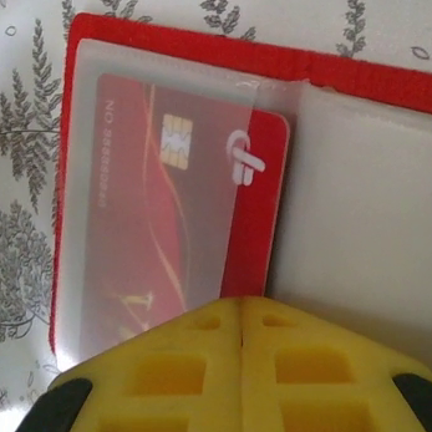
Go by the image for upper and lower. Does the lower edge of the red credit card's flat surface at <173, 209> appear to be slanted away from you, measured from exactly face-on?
Yes
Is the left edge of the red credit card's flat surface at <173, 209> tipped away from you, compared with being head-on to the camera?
Yes
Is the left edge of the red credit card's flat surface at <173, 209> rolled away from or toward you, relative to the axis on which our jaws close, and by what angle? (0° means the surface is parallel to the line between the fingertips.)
36° away
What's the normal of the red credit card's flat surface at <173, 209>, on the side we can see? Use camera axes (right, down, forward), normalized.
(-0.62, 0.21, -0.76)
